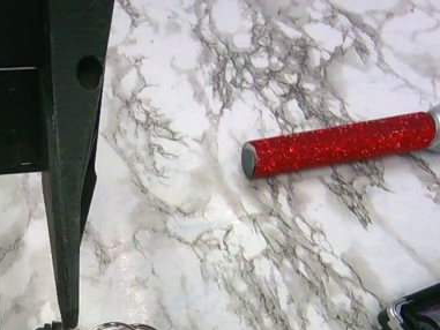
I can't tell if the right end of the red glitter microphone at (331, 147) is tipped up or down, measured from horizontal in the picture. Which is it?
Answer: up
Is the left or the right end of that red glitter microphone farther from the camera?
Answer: right
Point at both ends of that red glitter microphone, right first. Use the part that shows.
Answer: (439, 128) and (242, 161)
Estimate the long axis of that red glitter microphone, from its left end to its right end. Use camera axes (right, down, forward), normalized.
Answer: (0.94, -0.13, 0.31)
